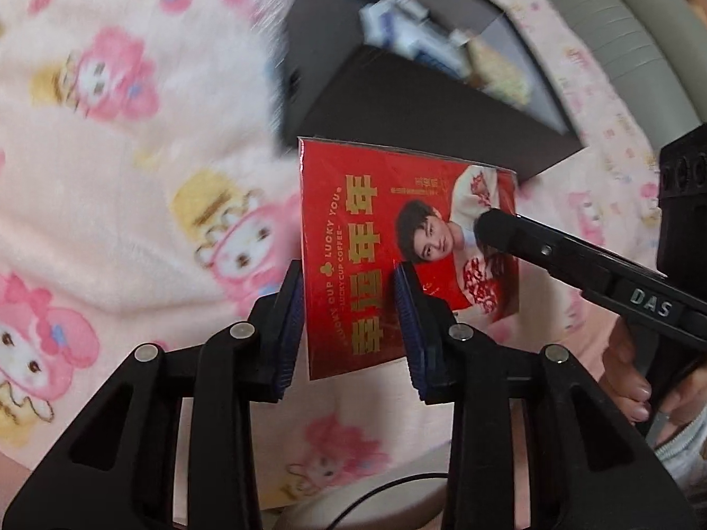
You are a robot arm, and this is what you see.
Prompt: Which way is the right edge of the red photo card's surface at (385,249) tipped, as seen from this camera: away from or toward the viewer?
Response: away

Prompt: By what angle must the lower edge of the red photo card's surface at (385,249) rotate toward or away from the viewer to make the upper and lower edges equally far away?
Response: turn it away from the viewer by 4 degrees

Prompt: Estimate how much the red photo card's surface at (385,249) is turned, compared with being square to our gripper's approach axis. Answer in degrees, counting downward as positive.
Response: -30

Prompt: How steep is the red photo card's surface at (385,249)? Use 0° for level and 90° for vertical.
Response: 10 degrees

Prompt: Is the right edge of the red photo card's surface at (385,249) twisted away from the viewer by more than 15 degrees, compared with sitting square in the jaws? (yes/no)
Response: yes

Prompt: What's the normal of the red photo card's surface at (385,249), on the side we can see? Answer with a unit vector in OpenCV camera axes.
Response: (0.47, -0.01, -0.88)

